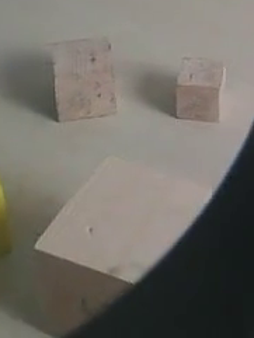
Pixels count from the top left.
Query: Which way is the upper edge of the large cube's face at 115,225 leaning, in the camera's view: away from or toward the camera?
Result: away
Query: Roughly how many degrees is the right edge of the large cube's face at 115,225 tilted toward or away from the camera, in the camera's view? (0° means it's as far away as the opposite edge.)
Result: 5° toward
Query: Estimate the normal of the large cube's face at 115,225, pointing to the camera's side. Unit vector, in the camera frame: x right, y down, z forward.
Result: x=-0.06, y=-0.72, z=-0.69
